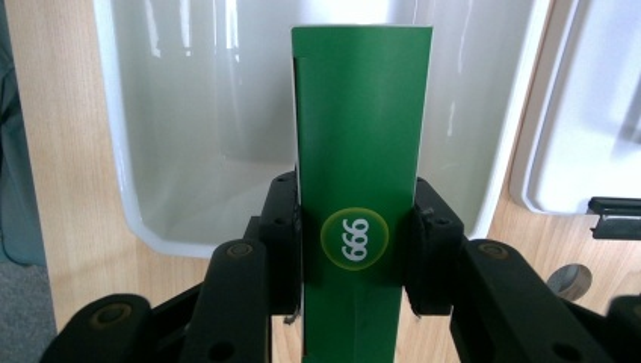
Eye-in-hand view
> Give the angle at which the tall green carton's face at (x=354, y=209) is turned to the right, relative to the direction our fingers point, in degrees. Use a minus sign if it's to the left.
1
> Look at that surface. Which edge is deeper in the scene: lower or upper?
the lower edge
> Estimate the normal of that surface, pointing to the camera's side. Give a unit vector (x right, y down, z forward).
x=0.02, y=0.29, z=-0.96
